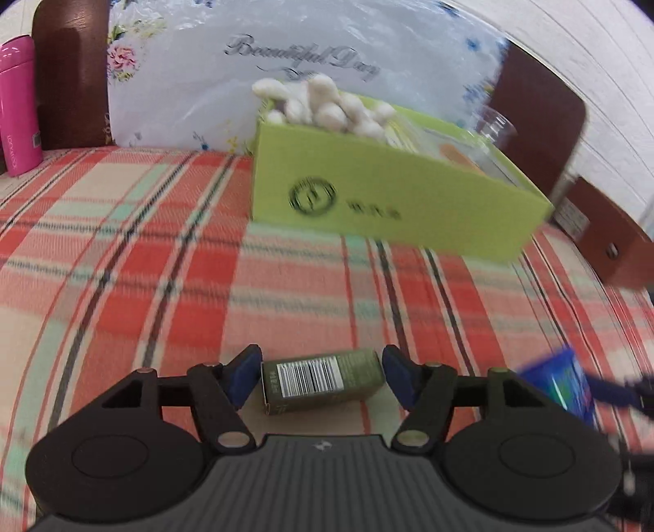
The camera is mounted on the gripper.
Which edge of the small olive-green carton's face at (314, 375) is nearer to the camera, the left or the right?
Left
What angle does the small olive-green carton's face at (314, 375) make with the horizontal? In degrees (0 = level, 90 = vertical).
5 degrees
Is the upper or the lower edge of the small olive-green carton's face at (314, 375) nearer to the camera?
Lower
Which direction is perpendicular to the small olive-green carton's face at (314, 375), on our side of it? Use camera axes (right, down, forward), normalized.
x=0.20, y=-0.65, z=-0.74
